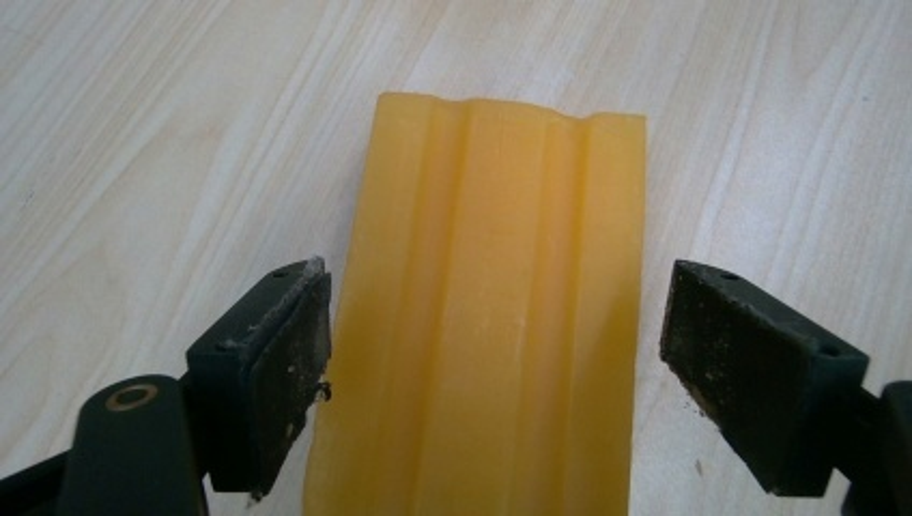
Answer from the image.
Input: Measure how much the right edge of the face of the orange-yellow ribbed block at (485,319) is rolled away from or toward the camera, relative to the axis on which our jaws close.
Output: 3 degrees toward the camera
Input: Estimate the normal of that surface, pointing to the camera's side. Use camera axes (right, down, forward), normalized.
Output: (-0.05, -0.23, -0.97)
